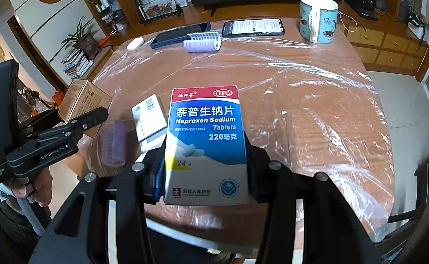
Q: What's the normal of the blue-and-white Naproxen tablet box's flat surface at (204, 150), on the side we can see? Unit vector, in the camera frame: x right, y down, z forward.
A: (-0.01, -0.38, -0.92)
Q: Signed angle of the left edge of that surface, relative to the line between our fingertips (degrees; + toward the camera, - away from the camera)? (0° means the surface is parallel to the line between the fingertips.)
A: -3
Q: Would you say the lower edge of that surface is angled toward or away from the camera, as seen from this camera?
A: toward
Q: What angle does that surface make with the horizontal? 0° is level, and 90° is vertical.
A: 14°
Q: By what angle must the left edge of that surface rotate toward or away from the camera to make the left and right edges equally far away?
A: turn it toward the camera by 4°
